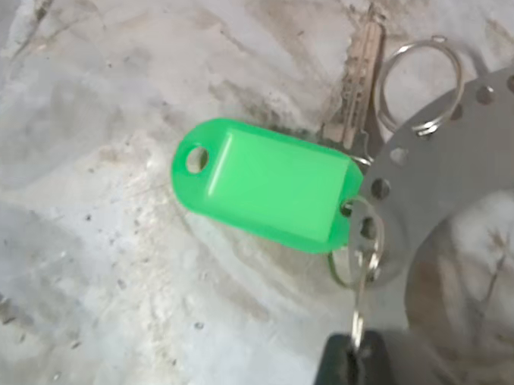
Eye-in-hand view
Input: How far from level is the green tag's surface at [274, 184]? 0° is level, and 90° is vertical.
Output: 3°
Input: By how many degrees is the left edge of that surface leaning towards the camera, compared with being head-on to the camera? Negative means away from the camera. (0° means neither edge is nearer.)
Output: -14
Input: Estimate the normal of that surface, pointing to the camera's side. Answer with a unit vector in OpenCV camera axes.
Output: [-0.27, -0.03, -0.96]
